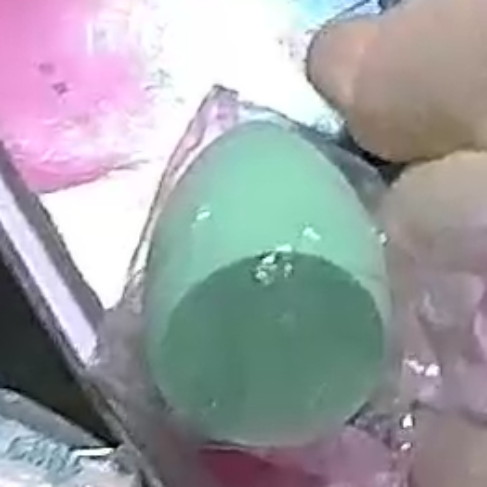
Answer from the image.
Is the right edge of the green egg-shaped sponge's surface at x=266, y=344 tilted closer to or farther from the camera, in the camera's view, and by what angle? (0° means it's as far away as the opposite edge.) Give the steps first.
Normal (right, down, forward): (0.09, 0.46, -0.89)
Result: Farther by 7 degrees
